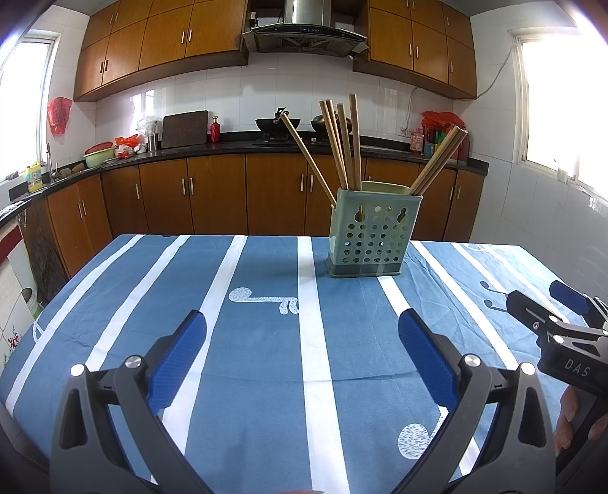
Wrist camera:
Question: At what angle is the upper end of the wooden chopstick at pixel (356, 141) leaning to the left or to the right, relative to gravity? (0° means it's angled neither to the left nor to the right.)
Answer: 8 deg left

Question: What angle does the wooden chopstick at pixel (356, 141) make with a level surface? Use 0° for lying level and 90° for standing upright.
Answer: 63 deg

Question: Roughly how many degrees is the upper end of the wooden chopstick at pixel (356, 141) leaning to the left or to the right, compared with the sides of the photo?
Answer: 3 deg left

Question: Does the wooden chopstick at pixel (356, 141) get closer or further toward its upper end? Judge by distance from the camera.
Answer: closer

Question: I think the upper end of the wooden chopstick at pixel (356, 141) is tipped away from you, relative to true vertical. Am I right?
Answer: no

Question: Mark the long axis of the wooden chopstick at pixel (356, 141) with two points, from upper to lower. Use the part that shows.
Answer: (352, 93) and (358, 190)

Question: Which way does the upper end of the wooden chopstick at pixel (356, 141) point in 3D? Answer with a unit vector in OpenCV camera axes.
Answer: (-0.17, -0.62, -0.76)

